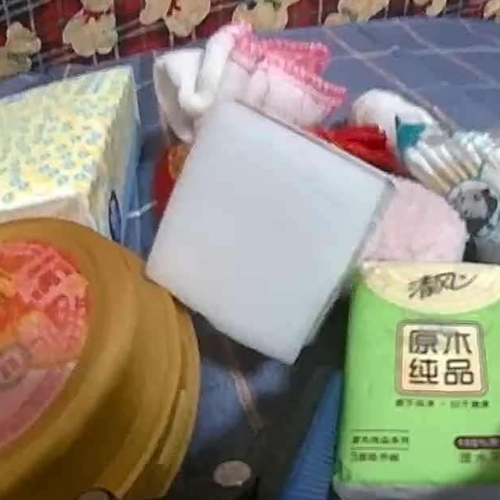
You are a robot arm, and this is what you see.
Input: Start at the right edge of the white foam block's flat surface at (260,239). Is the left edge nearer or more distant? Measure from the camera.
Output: more distant
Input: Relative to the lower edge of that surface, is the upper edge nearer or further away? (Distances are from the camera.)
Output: nearer
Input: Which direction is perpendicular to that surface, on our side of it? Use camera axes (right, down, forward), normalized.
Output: (-0.35, 0.25, -0.90)
